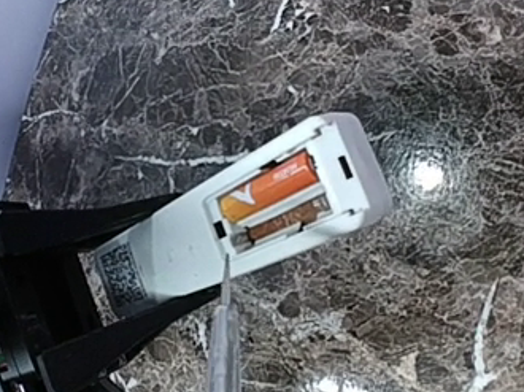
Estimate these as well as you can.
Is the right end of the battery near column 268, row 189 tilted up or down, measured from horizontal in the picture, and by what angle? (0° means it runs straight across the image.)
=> 28° up.
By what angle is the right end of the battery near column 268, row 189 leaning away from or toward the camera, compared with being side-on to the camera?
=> 42° toward.
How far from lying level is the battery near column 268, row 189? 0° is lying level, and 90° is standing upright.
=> 7°.
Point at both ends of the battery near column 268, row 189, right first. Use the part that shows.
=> column 314, row 164 and column 222, row 213
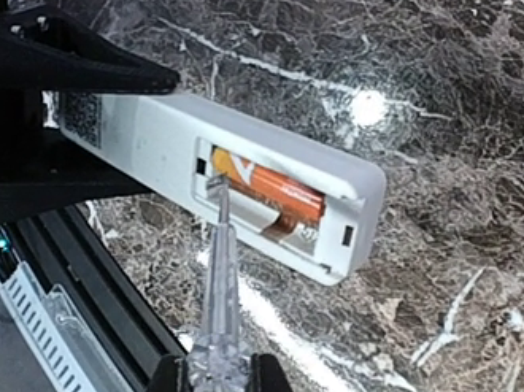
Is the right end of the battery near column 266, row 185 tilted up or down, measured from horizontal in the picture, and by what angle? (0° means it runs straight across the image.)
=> 27° down.
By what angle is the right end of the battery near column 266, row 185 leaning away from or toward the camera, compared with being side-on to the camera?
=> 28° toward.
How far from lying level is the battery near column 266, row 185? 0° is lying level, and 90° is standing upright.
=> 1°.
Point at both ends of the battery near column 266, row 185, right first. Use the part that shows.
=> column 323, row 214 and column 210, row 155
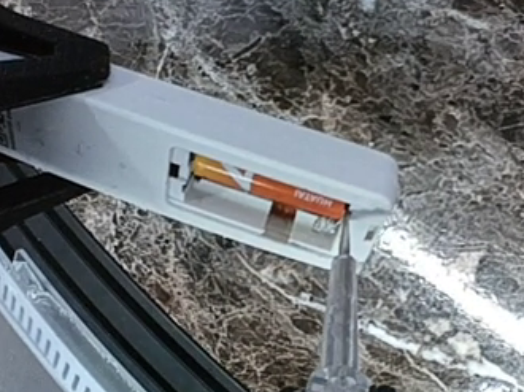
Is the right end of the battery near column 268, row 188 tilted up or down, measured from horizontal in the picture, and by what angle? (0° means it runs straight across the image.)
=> 18° down.
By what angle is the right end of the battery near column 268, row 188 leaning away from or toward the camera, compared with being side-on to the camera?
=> 3° toward.
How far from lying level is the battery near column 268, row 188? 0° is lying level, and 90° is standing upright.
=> 23°.
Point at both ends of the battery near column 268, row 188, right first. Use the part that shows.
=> column 346, row 213 and column 190, row 163
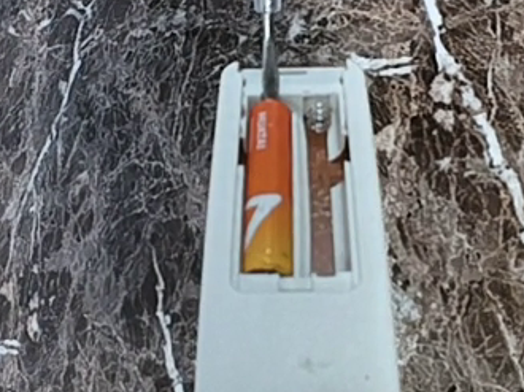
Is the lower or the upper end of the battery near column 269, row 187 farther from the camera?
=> Upper.
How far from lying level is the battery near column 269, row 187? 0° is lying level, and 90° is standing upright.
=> 12°.
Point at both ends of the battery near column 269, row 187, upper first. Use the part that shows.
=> column 268, row 99 and column 269, row 275
